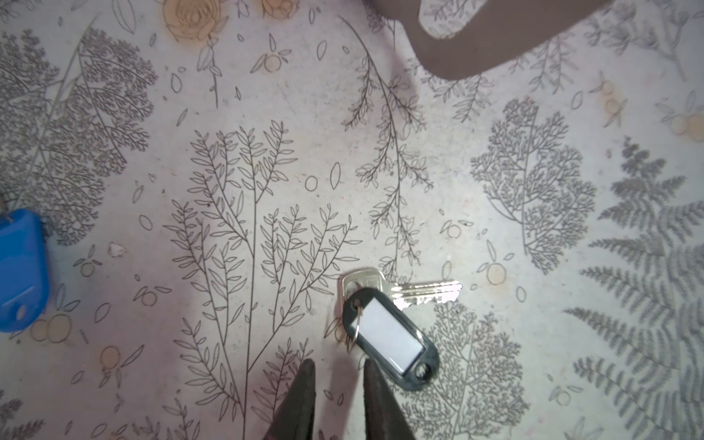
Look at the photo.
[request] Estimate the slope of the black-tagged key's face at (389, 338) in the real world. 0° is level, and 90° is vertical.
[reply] 2 deg
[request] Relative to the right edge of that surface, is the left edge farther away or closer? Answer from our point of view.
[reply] closer
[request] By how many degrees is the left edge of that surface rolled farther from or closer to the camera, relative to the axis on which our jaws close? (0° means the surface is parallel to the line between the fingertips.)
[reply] closer by 4 deg
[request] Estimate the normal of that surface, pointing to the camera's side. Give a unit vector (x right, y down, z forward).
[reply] x=0.11, y=-0.11, z=-0.99
